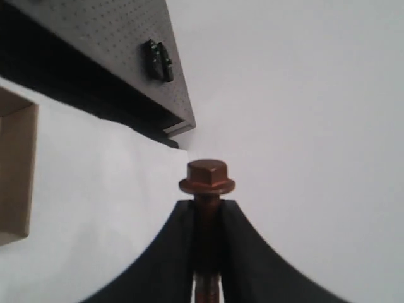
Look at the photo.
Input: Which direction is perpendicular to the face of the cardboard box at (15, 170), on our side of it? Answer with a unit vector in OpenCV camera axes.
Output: [-0.32, -0.32, -0.89]
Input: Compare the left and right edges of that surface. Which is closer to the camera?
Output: right
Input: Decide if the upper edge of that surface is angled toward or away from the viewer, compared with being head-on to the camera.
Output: away
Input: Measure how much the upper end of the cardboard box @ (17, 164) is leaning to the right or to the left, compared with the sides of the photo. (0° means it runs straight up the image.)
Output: 1° right
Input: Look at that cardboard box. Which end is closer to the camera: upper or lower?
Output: lower
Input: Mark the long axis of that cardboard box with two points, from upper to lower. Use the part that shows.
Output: (19, 88) and (15, 243)
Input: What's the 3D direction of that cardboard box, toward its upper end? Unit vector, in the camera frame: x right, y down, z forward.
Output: [-0.23, -0.89, 0.39]
